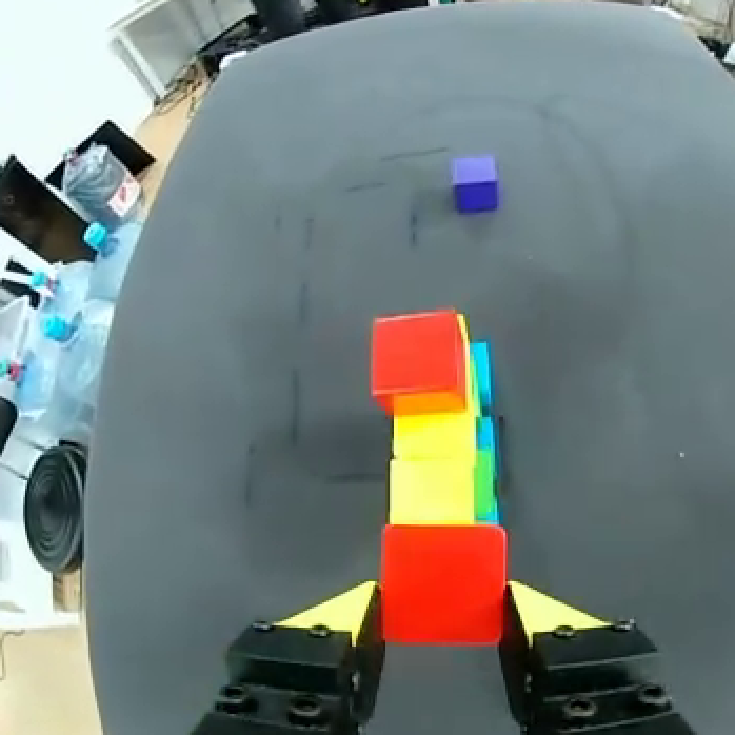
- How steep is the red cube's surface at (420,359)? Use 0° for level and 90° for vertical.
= 1 degree
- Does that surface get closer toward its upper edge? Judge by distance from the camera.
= no
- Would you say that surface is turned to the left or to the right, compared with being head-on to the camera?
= to the left
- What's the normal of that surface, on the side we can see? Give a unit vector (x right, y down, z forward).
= (-0.28, -0.36, -0.89)
